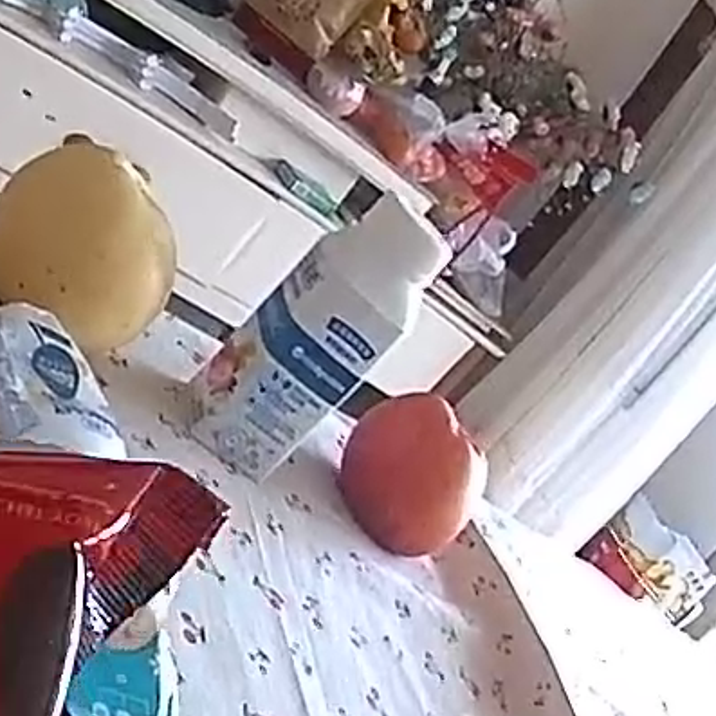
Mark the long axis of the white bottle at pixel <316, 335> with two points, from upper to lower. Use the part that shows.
<424, 218> and <204, 448>
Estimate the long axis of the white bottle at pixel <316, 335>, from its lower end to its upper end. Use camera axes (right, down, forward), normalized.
[0.71, -0.68, -0.15]
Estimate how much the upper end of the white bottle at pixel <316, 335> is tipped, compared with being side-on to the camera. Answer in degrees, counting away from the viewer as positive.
-10
